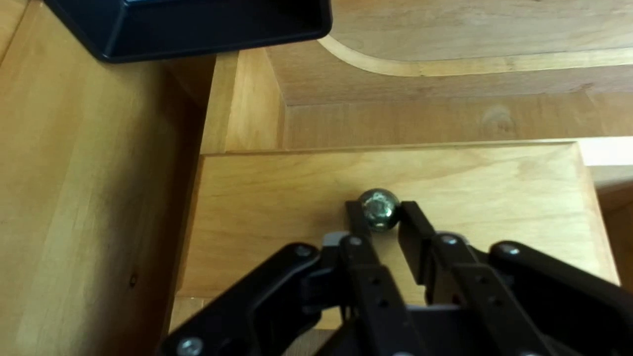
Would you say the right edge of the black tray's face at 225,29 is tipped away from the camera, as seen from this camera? no
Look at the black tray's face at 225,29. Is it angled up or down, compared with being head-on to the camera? up
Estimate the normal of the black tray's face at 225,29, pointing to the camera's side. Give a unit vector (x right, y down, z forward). [-0.16, -0.30, -0.94]
